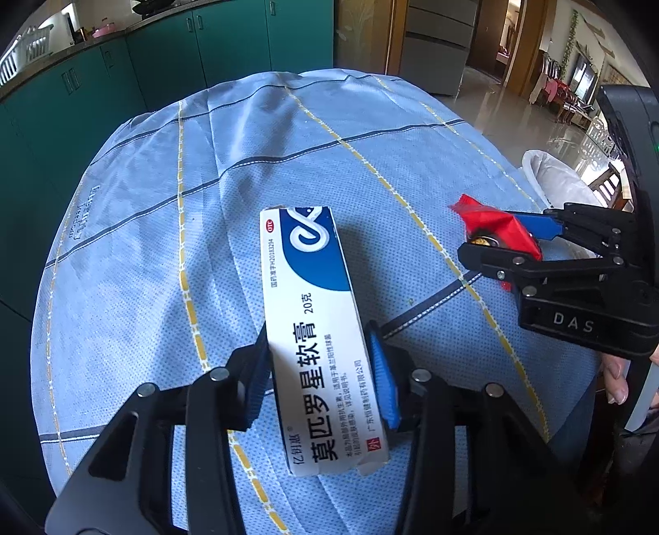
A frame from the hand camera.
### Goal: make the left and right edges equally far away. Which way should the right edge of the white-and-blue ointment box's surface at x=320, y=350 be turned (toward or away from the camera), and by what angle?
turn it 3° toward the camera

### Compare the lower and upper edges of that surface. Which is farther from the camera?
the upper edge

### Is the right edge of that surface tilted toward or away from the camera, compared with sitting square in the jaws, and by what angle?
2° away from the camera

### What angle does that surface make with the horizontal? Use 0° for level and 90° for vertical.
3°

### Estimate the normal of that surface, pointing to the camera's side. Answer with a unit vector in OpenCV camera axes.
[0.08, -0.52, -0.85]

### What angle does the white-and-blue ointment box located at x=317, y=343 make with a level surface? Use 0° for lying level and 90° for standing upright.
0°

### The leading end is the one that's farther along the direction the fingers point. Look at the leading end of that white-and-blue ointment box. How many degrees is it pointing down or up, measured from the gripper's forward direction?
43° up

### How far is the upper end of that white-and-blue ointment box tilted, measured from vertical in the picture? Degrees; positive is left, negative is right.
9

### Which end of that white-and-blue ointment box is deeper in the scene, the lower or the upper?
the upper end

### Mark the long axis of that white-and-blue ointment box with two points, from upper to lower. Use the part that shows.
x=296, y=203 and x=341, y=480

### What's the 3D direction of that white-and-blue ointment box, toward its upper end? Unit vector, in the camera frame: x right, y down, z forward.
[-0.18, -0.85, 0.50]

